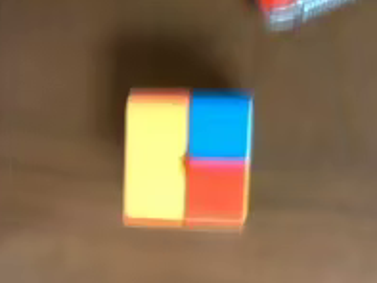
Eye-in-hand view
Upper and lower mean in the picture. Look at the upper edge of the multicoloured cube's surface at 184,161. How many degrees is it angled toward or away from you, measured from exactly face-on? 1° away
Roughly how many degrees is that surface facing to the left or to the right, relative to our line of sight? 8° left
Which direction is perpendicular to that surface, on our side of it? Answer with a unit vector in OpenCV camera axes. (-0.13, -0.04, -0.99)
